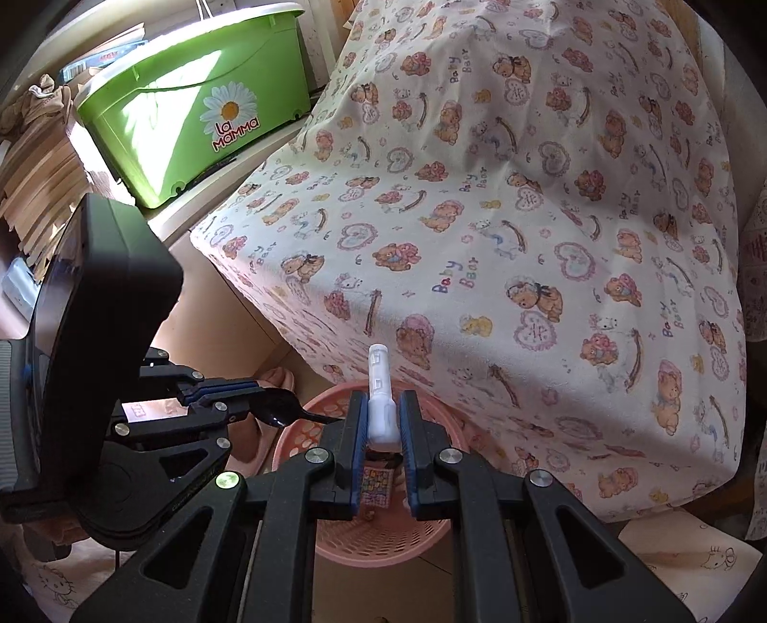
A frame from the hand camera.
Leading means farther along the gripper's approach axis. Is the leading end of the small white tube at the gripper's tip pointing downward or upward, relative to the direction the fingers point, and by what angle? Up by 20°
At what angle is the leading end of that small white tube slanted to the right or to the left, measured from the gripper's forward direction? Left by 5°
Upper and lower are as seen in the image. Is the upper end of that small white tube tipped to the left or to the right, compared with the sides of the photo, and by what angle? Left by 5°
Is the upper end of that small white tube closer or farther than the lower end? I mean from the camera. Farther
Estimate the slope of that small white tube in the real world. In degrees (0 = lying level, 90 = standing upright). 18°
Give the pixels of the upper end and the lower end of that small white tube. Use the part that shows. x=376, y=344 and x=386, y=453
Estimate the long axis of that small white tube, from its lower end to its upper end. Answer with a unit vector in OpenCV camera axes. [-0.08, -0.54, 0.84]
